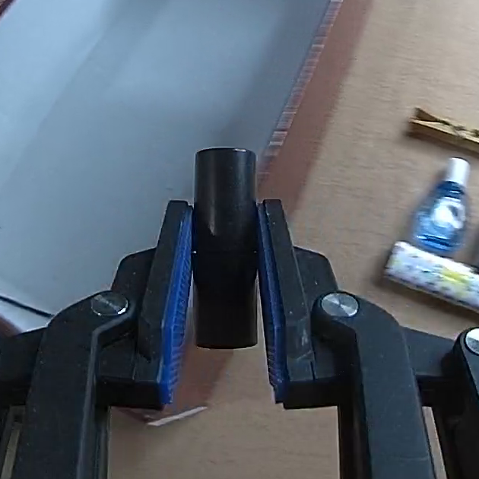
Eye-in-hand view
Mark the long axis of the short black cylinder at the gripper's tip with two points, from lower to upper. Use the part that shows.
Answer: (225, 349) and (226, 147)
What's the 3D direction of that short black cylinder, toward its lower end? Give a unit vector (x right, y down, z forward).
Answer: (0.00, 1.00, 0.01)
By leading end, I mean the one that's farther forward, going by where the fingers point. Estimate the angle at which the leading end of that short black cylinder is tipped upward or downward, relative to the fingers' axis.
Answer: 58° up.
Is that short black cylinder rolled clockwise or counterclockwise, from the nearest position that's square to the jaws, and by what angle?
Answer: 0°.
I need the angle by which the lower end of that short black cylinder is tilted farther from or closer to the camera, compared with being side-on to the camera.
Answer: 2° farther.
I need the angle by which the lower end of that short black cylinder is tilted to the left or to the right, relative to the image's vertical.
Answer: 0°.
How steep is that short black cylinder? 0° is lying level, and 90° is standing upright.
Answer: 17°.
